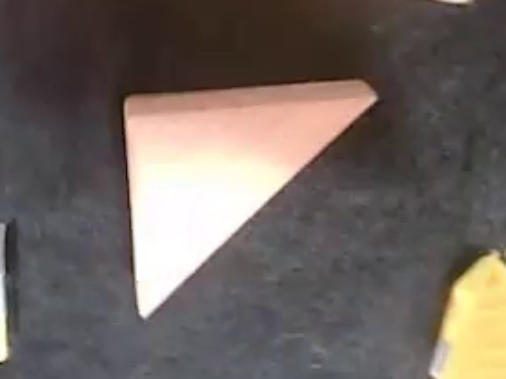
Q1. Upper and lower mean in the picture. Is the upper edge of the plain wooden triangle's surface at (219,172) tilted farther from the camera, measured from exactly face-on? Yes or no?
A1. no

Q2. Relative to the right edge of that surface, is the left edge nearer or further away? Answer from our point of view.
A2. nearer

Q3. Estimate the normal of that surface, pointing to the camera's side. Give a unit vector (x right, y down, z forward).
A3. [0.25, 0.52, -0.82]

